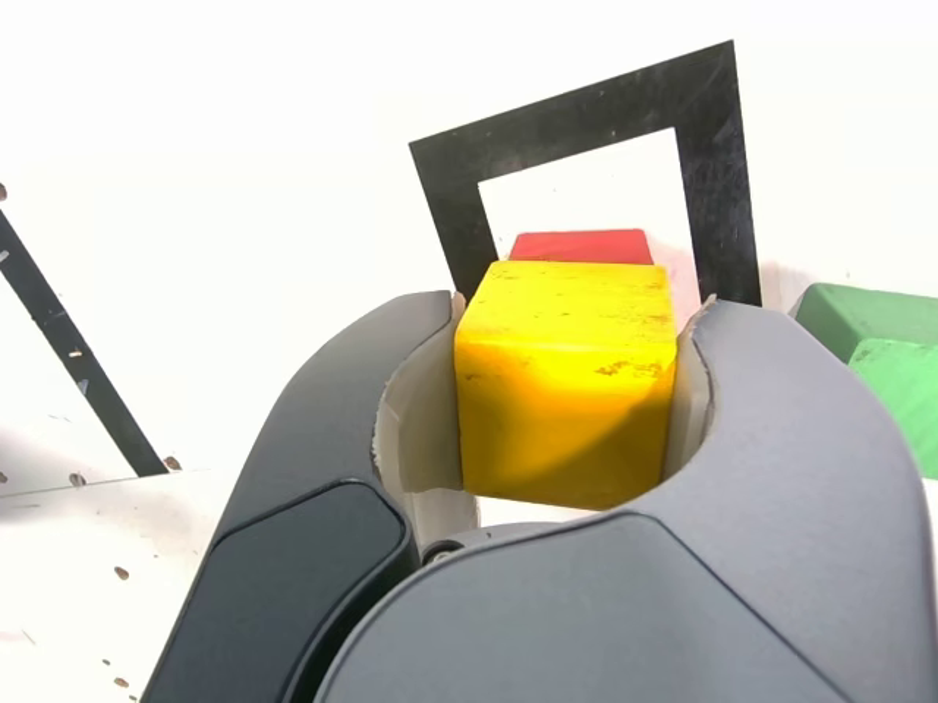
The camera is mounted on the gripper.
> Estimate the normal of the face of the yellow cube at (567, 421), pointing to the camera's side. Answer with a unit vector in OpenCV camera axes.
[-0.26, 0.42, -0.87]
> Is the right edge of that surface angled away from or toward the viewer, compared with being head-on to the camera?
Toward the viewer
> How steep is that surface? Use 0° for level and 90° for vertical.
4°
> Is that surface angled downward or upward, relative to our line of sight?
Downward
